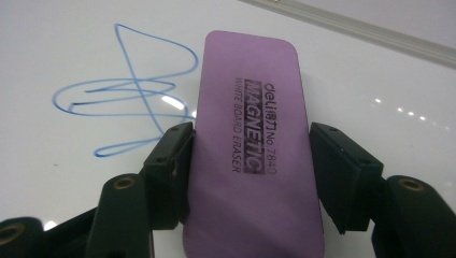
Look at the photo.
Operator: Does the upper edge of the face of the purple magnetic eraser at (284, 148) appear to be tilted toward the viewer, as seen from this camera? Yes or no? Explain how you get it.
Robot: Normal (right, down, forward): [0.11, -0.50, -0.86]
Result: no
